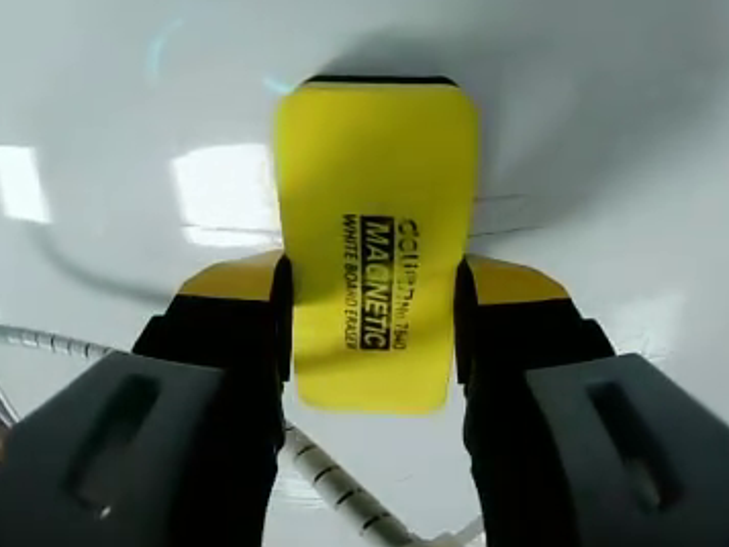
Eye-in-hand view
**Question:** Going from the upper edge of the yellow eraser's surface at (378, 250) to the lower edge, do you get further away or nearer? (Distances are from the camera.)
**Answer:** further away

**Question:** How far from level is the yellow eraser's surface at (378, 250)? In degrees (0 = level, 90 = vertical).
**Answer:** 2 deg

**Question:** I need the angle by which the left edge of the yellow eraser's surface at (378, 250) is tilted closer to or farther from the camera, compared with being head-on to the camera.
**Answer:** 2 deg farther

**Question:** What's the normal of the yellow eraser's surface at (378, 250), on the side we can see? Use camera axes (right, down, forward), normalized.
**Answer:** x=-0.07, y=0.53, z=-0.85

